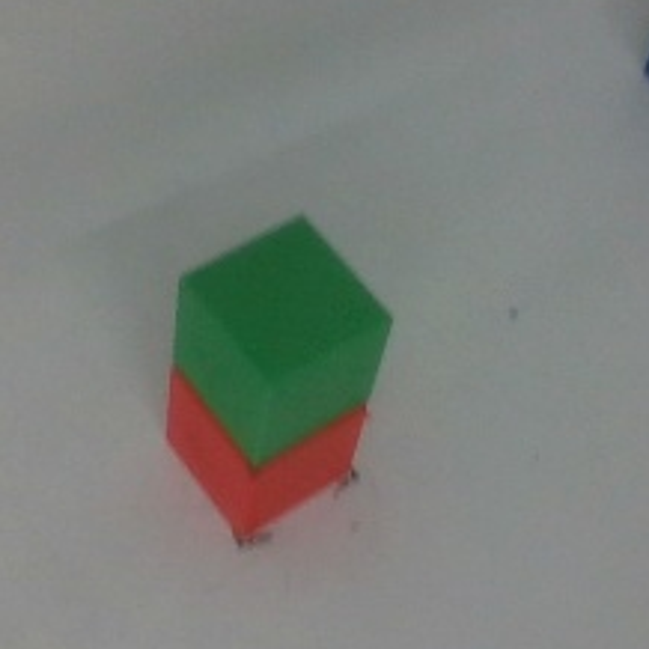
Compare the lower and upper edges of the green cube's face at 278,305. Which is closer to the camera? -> Lower.
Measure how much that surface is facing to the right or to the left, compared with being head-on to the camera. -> 7° right.
